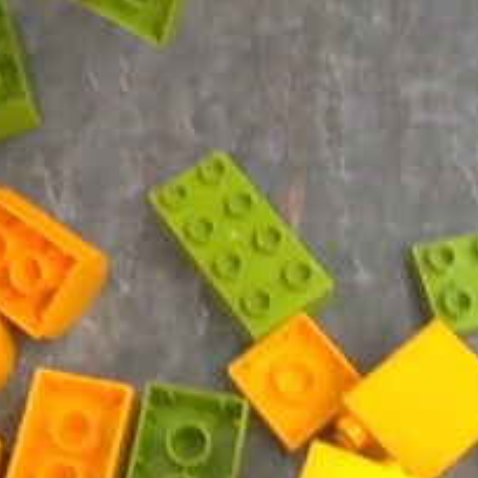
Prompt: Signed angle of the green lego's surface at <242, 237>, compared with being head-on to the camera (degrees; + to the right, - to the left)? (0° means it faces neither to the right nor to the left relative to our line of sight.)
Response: -6

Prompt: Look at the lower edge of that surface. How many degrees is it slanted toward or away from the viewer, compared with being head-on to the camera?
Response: 24 deg toward the viewer

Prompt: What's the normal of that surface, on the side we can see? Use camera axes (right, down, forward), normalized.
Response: x=-0.10, y=-0.41, z=-0.91

